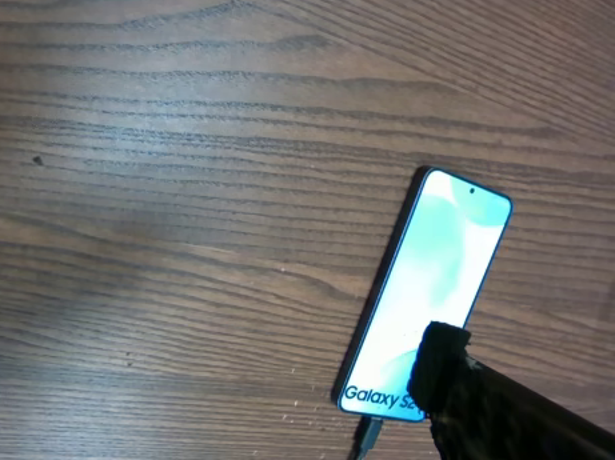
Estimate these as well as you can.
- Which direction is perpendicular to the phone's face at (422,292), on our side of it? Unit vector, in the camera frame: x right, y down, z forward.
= [0.48, 0.21, -0.85]
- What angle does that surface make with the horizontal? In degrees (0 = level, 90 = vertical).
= 3°.
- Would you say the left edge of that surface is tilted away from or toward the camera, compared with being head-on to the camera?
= Toward.
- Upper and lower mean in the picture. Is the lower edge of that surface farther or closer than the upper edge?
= Farther.
